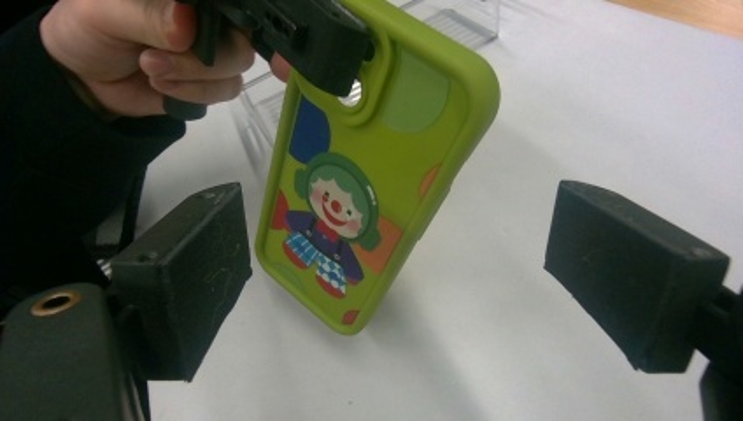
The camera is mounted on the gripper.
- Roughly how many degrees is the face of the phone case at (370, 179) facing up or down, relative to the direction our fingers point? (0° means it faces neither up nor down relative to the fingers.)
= 11° down
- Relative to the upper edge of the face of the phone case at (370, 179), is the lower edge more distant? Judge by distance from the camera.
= Yes
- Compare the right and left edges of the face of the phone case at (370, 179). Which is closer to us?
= Right
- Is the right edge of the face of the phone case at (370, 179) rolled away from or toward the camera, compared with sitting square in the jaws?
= Toward
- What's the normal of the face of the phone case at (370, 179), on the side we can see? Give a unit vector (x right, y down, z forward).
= x=-0.57, y=0.39, z=-0.72
